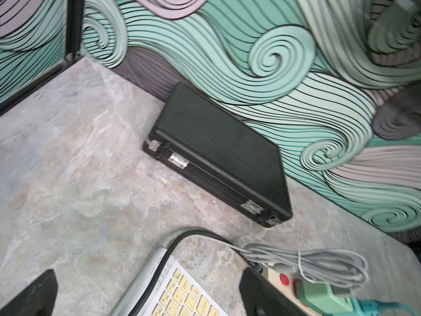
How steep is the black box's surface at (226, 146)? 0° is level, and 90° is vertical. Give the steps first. Normal (right, down, forward): x=0.58, y=-0.58, z=-0.57
Up: x=0.58, y=-0.59, z=-0.56
Result: 1 degree
